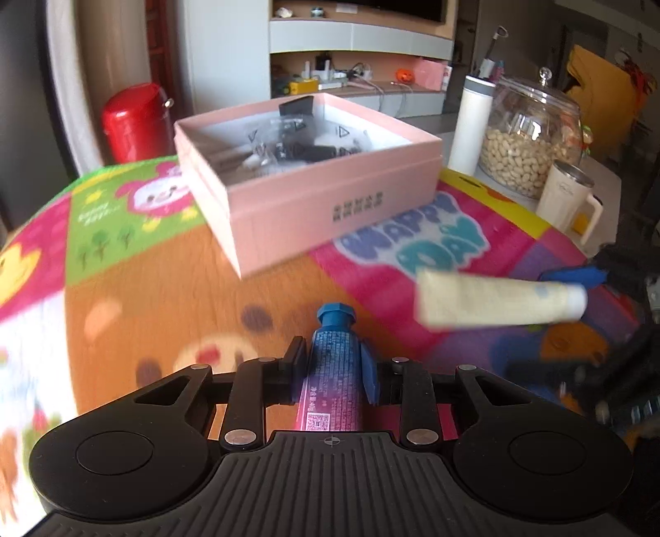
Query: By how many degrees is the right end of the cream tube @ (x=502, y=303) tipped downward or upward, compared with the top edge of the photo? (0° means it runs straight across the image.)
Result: downward by 2 degrees
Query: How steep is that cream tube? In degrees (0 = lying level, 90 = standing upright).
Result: 4 degrees
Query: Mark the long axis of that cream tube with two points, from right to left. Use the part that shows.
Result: (x=586, y=305) and (x=415, y=299)
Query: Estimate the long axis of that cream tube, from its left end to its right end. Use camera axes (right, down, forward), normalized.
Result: (0.99, 0.05, -0.11)
